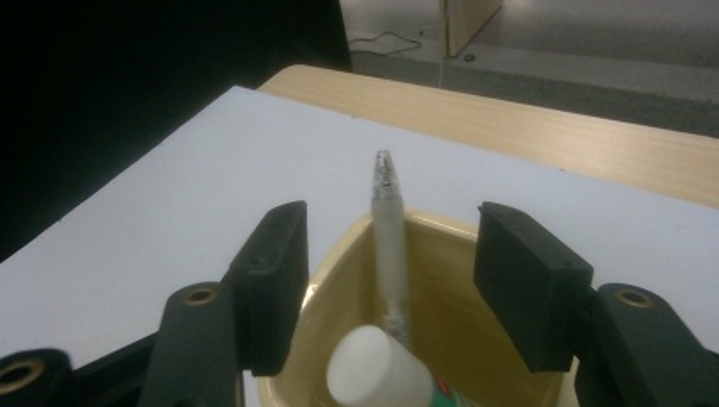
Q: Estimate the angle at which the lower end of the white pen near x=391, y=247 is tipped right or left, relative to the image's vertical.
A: 5° right
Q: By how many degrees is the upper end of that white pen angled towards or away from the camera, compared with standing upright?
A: 28° away
